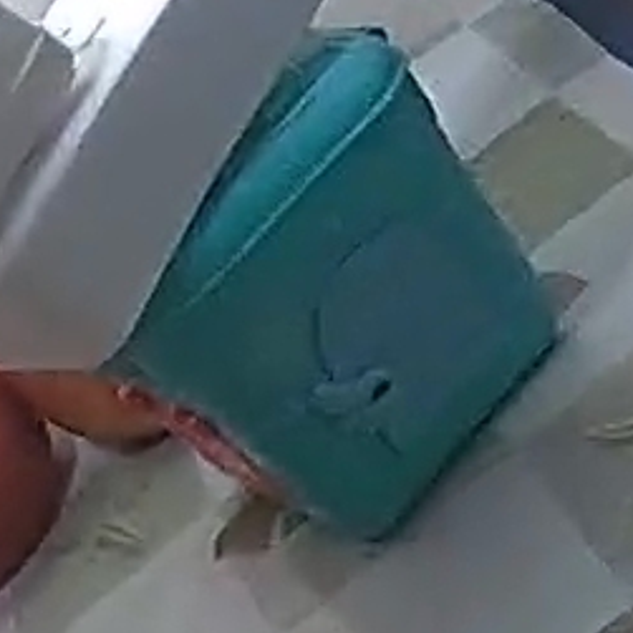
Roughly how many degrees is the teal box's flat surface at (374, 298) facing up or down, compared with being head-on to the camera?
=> Down by 13 degrees.
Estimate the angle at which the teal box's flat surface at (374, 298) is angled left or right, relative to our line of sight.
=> Right by 37 degrees.
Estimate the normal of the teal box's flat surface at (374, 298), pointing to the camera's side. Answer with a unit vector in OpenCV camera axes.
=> (0.56, 0.19, -0.81)
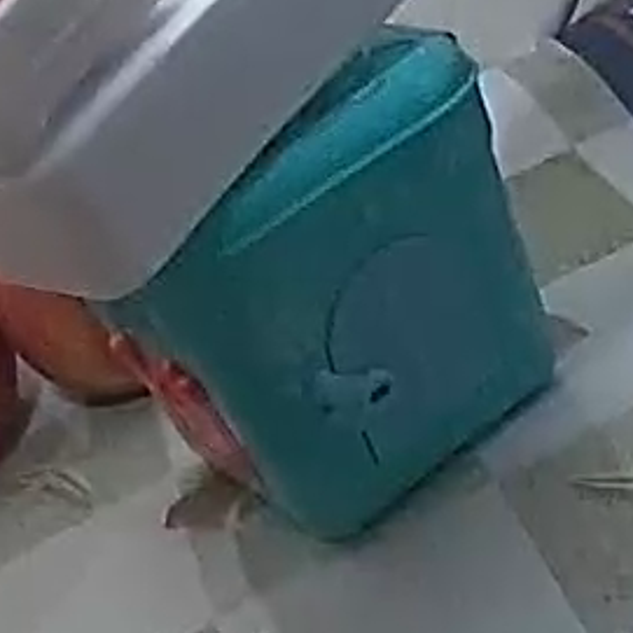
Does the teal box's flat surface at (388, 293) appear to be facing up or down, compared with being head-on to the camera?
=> Down.
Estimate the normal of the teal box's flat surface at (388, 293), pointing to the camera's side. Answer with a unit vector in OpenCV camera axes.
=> (0.54, 0.30, -0.78)
